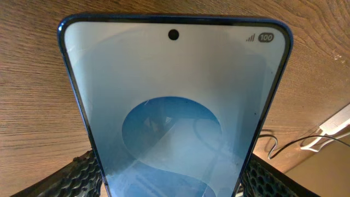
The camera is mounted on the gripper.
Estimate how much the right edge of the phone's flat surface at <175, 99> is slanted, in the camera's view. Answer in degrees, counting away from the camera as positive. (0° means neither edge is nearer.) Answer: -1
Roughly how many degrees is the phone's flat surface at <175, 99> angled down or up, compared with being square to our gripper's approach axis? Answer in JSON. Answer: {"direction": "down", "degrees": 4}
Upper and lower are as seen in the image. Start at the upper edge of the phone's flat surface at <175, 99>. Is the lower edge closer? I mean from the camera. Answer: No.
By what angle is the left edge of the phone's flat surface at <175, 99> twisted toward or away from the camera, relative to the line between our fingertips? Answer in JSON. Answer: {"direction": "away", "degrees": 1}
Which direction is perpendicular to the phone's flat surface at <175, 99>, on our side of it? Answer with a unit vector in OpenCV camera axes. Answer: [-0.02, 0.50, -0.86]
